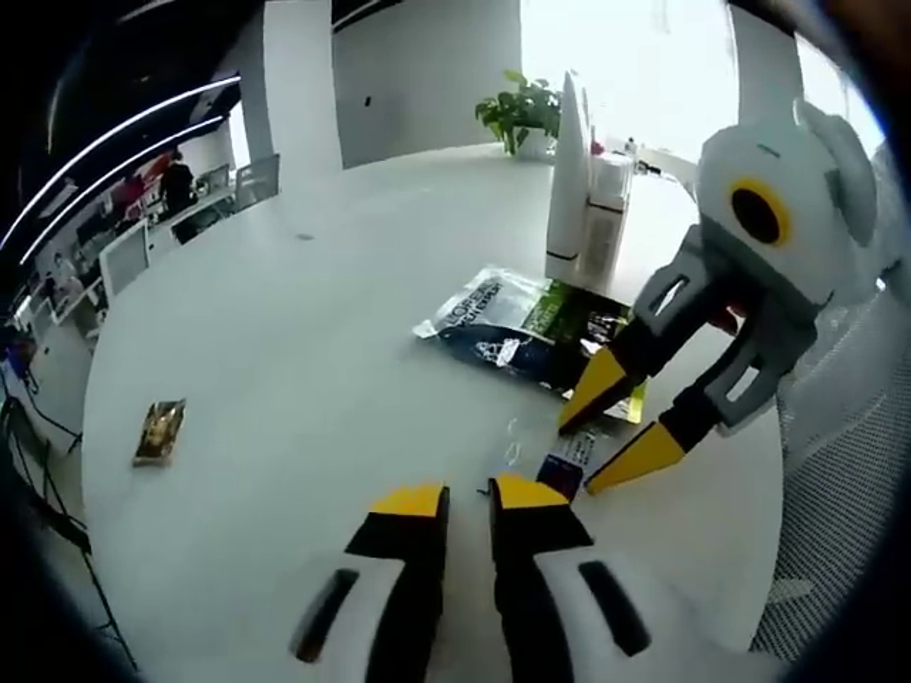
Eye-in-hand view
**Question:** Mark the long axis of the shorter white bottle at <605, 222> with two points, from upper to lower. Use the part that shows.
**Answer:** <613, 152> and <592, 292>

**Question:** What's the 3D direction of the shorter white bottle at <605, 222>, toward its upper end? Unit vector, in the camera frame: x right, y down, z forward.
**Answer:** [-0.05, -0.78, -0.63]

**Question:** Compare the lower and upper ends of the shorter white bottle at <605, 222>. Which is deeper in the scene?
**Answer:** the lower end

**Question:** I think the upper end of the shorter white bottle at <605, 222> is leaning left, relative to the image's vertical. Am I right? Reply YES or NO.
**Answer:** NO

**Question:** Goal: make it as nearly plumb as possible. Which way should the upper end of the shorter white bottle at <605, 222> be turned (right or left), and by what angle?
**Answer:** turn it right by 2°

